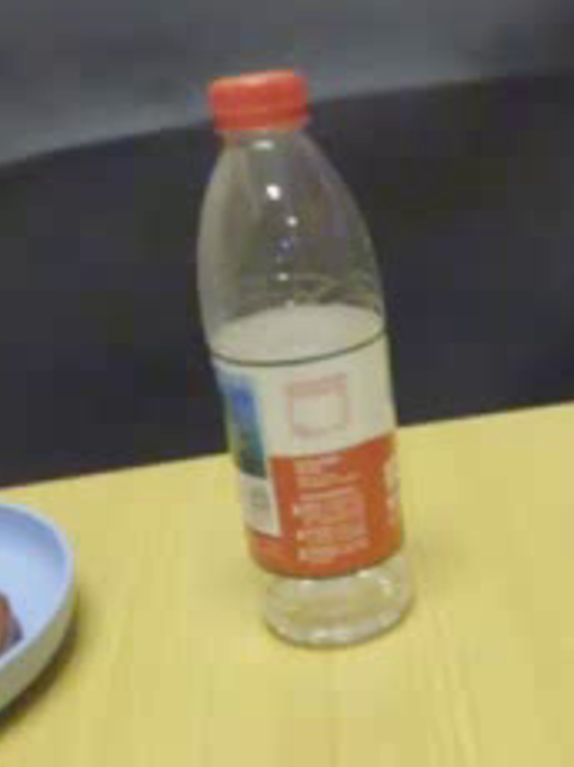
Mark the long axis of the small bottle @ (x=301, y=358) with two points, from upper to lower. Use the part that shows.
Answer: (x=261, y=74) and (x=335, y=645)
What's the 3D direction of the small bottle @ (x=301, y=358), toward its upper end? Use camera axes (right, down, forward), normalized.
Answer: (-0.11, -0.96, -0.24)
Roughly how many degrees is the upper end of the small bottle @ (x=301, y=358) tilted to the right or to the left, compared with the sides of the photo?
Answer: 7° left
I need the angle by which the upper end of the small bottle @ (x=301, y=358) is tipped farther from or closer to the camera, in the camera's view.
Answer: 14° closer
